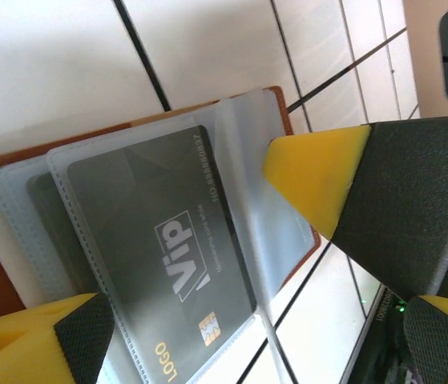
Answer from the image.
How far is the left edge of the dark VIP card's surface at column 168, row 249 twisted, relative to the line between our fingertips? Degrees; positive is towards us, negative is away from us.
51

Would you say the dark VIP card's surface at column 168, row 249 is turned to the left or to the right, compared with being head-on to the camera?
Right.

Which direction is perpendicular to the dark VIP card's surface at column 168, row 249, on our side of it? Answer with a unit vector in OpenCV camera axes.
(0.71, 0.00, -0.70)

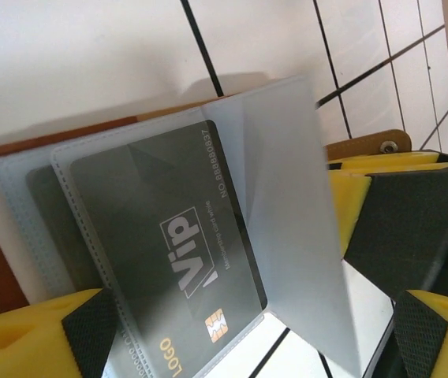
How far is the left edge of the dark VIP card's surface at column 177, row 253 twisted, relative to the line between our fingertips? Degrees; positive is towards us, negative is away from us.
44

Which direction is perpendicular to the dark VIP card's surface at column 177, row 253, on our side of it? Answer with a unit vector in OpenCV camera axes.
(0.62, 0.00, -0.78)

